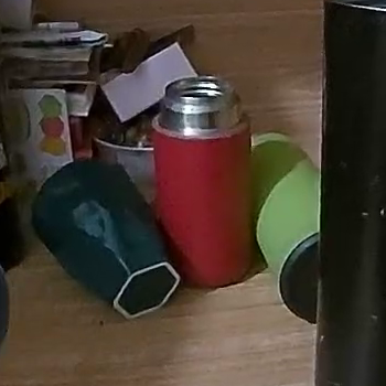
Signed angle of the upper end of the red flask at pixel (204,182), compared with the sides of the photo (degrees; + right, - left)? -3
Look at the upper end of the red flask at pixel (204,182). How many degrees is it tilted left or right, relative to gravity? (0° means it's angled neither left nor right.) Left by 1°.
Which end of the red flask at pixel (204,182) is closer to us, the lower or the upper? Upper.
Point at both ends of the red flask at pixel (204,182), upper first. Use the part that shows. (199,78) and (210,286)
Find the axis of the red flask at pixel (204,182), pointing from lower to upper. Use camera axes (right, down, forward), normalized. (-0.05, -0.92, -0.40)
